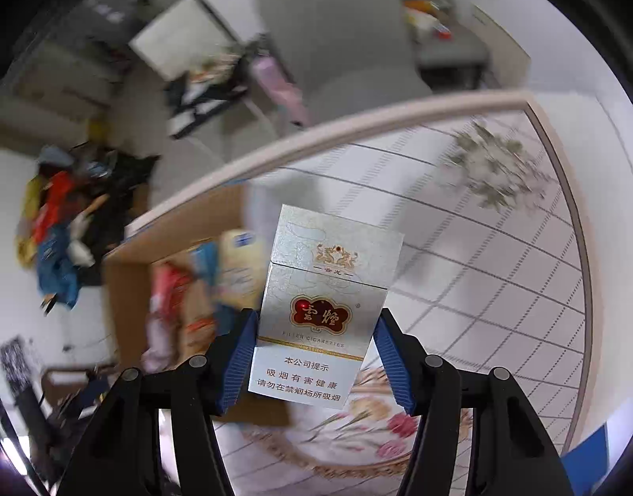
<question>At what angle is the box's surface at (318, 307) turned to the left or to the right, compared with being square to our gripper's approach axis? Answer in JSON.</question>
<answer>{"direction": "left", "degrees": 2}</answer>
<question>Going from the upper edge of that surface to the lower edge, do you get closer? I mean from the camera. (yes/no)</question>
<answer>No</answer>
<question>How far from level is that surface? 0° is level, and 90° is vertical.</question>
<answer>21 degrees</answer>
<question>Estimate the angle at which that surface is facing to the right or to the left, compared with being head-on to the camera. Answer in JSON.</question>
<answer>{"direction": "left", "degrees": 1}</answer>
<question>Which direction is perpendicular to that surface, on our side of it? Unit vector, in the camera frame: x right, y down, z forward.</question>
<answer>(-0.02, 0.14, -0.99)</answer>
